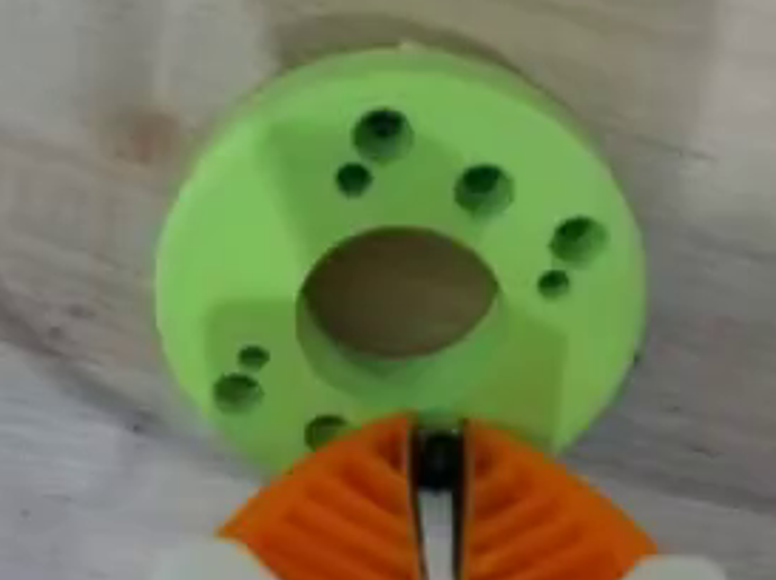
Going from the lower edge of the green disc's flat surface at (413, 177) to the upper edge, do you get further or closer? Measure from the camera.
closer
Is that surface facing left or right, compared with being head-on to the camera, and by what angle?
right by 1 degree
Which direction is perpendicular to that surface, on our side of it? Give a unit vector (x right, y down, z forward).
(-0.01, 0.46, -0.89)
